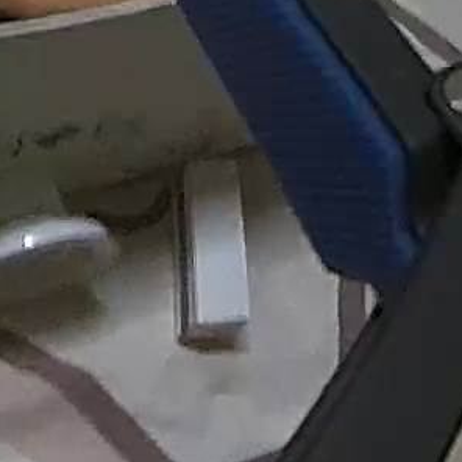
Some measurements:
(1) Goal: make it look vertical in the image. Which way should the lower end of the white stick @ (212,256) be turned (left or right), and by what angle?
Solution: Turn it 2° left.
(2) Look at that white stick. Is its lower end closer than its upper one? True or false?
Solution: True.
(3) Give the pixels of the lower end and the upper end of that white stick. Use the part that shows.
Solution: (214,351) and (207,160)
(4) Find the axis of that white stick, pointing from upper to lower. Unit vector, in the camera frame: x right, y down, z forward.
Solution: x=0.11, y=0.91, z=-0.40
